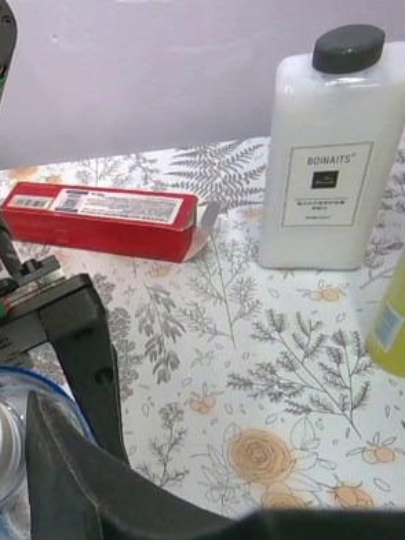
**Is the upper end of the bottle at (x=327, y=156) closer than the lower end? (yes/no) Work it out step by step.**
Ends: upper (x=347, y=25); lower (x=311, y=270)
Axis, lower to upper (right, down, forward): x=-0.04, y=-0.74, z=-0.67
Result: yes

